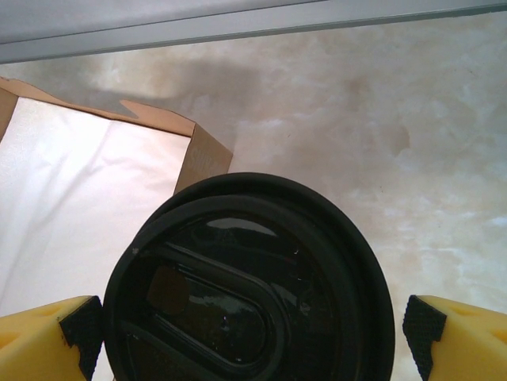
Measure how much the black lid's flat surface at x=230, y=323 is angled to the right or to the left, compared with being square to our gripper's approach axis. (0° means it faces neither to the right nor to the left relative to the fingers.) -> Left by 22°
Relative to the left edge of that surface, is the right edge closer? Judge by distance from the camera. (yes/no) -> Yes
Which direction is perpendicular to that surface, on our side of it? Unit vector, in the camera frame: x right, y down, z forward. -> [-0.32, -0.09, -0.94]
